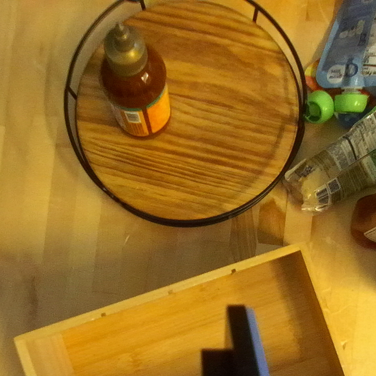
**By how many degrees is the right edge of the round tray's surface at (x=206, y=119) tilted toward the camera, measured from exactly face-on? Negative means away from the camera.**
0

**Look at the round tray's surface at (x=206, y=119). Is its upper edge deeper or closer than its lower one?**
deeper

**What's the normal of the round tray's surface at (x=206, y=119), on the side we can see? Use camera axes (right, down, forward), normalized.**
[-0.03, -0.19, -0.98]

